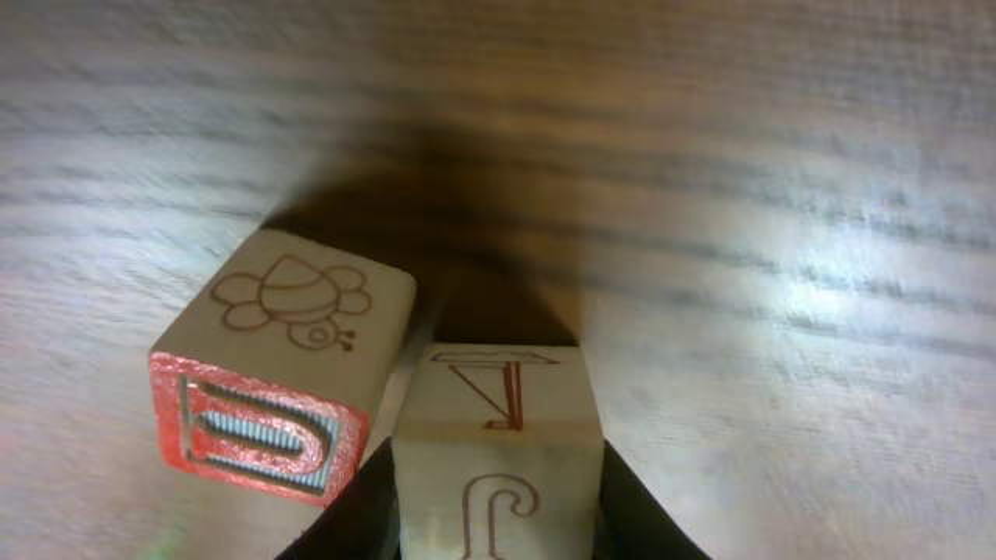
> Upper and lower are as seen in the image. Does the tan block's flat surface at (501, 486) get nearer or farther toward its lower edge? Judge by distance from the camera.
Farther.
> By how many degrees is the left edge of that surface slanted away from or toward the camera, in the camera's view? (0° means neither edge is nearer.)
0 deg.
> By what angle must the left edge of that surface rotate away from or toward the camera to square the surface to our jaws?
0 deg.
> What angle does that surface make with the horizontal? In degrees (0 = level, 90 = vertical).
16 deg.
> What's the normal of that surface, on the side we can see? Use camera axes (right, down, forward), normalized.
[-0.01, 0.38, -0.93]
